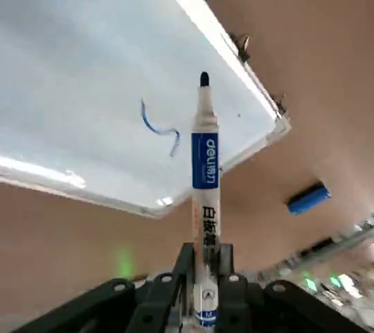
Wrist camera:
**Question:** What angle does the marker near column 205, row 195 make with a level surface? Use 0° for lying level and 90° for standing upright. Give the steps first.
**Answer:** Ends: upper column 205, row 72; lower column 206, row 327
Axis, lower to upper (right, down, forward): x=-0.01, y=-1.00, z=-0.10
Up: x=0.28, y=0.76, z=-0.58
Result: 45°.

